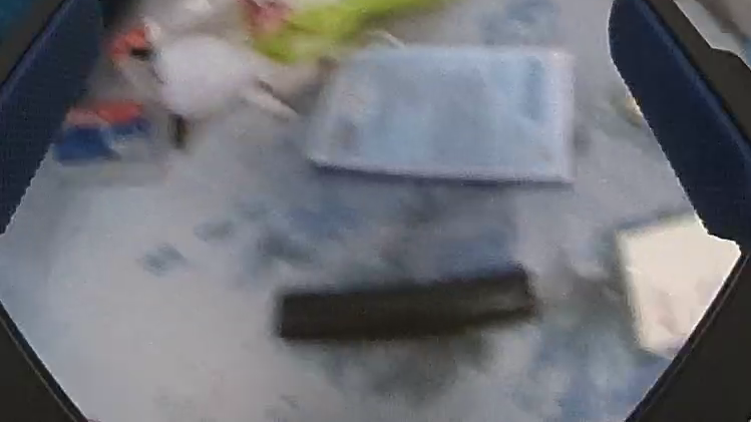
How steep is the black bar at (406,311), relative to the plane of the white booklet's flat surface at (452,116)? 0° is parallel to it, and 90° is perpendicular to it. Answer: 0 degrees
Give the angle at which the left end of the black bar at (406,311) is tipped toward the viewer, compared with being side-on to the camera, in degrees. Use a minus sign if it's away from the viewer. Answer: -6
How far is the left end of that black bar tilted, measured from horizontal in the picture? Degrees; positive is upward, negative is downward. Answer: -6
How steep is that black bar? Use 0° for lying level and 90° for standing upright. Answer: 0 degrees
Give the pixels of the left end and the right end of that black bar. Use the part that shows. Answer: (274,317) and (535,290)
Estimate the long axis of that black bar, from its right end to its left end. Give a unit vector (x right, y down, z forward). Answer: (-0.99, 0.11, 0.13)
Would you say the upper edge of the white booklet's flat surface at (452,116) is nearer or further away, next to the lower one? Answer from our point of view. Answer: Further away
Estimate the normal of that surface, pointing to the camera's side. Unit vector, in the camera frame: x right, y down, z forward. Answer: (-0.15, -0.29, -0.94)
